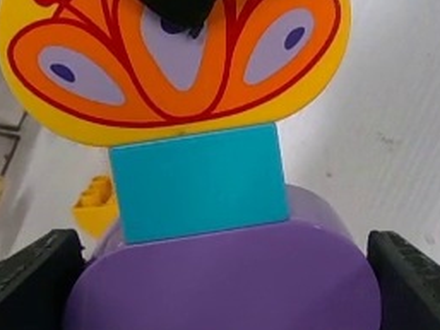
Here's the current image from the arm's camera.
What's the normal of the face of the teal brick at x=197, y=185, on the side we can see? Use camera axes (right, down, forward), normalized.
[-0.05, 0.20, -0.98]
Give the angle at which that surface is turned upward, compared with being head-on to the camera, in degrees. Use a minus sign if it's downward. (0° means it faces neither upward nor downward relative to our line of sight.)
-13
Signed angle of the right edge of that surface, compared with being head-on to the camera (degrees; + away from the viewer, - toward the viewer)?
-5
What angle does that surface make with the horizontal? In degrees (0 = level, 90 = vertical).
16°.
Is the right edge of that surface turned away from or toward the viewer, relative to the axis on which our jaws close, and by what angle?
0°.
